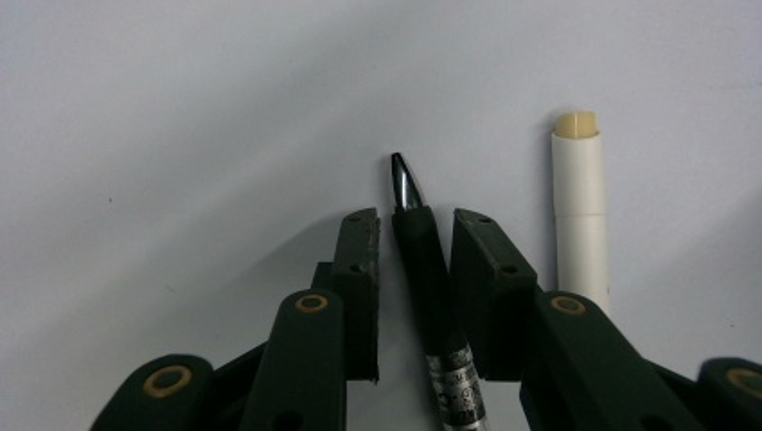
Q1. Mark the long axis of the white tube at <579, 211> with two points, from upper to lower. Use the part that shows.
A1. <572, 111> and <585, 312>

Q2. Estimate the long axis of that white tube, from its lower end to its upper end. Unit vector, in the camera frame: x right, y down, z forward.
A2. x=-0.08, y=-1.00, z=-0.02

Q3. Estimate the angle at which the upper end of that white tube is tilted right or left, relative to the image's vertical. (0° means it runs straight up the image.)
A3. 4° left.

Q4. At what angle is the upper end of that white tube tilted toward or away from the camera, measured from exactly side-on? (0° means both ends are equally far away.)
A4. 3° toward the camera.

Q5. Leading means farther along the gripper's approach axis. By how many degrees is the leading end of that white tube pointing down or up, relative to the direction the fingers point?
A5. 74° up.

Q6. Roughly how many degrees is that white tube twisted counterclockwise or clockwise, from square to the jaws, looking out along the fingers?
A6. 5° counterclockwise.

